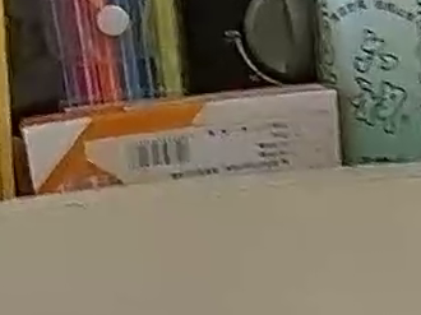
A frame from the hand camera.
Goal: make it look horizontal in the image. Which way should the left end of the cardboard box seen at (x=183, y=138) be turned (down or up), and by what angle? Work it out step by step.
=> Ends: left (x=25, y=159); right (x=340, y=123)
Result: Turn it 7 degrees up
